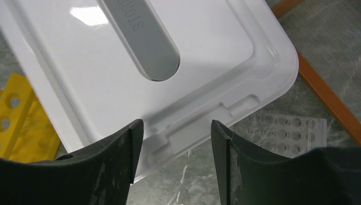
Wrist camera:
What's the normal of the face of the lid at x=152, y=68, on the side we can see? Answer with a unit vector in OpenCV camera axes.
[-0.01, -0.13, -0.99]

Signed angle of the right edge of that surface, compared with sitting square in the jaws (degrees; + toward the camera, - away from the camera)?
-1

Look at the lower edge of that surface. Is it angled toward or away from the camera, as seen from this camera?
Toward

